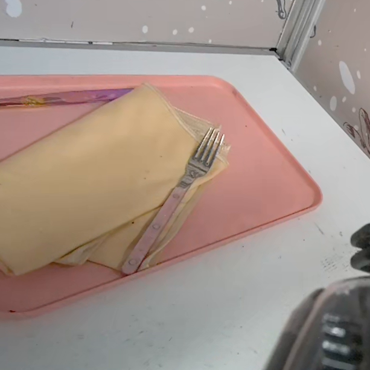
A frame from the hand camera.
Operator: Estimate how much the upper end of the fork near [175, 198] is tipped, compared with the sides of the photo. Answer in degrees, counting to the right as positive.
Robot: 34
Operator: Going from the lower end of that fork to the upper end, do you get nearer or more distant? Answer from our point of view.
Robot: More distant.
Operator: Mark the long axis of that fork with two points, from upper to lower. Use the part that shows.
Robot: [222, 129] and [124, 274]
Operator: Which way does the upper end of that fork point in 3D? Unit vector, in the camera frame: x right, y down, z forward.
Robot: (0.38, -0.59, 0.71)
